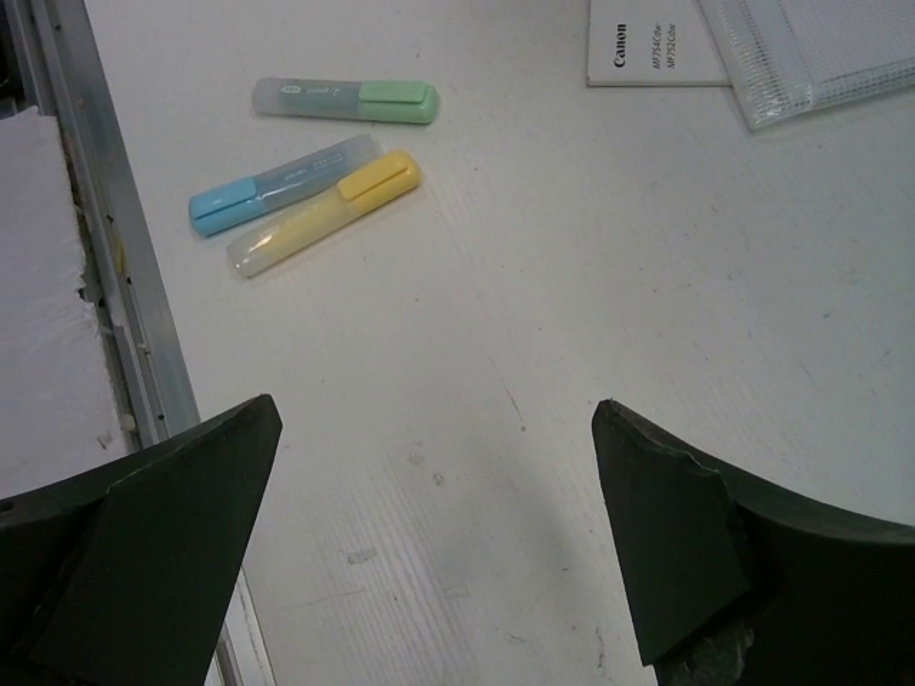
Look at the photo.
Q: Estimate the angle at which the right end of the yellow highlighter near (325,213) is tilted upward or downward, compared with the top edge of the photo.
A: Upward by 30 degrees
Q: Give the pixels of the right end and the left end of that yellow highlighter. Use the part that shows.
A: (415,162) and (233,265)
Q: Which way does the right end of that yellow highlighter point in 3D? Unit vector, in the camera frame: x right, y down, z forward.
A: x=0.87, y=-0.49, z=-0.01
